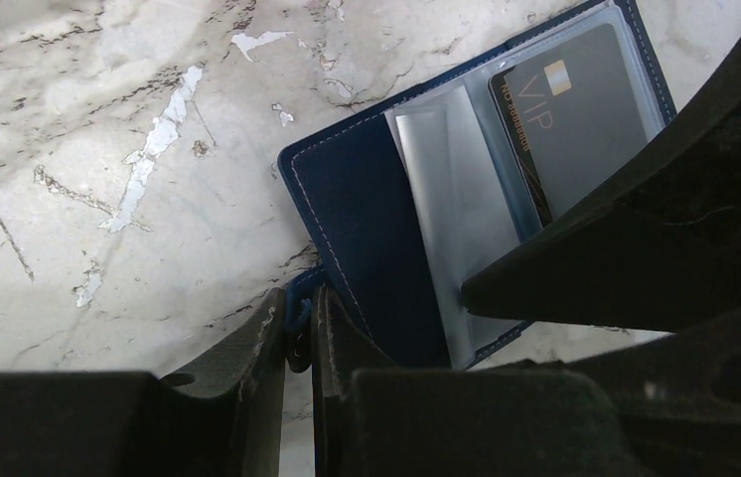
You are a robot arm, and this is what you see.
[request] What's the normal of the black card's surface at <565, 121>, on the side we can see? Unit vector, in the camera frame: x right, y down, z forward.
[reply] (0.35, 0.02, -0.94)
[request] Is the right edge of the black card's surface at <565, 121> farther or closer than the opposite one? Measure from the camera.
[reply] Farther.
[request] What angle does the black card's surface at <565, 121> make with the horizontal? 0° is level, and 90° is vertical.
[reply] 3°.
